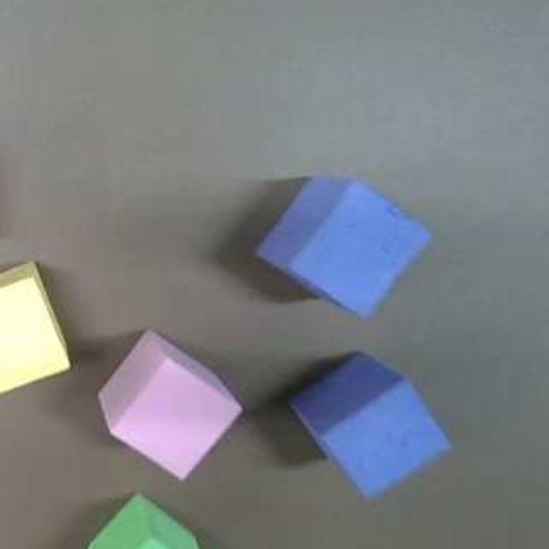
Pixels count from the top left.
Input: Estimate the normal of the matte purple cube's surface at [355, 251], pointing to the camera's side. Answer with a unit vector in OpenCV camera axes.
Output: [0.33, 0.20, -0.92]
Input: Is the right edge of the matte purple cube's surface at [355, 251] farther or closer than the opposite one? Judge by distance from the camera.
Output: farther
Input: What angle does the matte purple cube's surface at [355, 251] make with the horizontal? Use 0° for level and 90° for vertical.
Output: 1°
